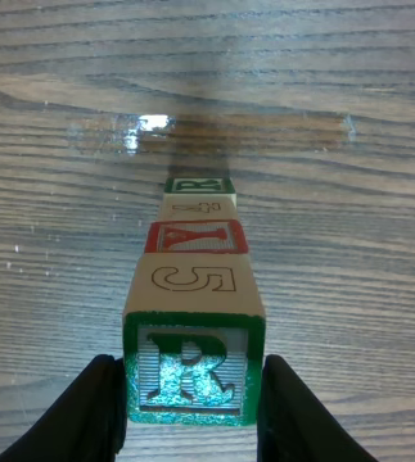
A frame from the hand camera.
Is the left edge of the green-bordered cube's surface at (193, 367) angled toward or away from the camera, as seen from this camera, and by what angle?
Away by 2°.
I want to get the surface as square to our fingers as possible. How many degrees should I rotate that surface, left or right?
Turn it right by 4°.
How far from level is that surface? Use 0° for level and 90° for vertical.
8°.
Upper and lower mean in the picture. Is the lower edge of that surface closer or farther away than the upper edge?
Farther away.
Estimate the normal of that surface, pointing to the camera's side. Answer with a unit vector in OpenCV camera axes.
x=0.01, y=0.20, z=-0.98
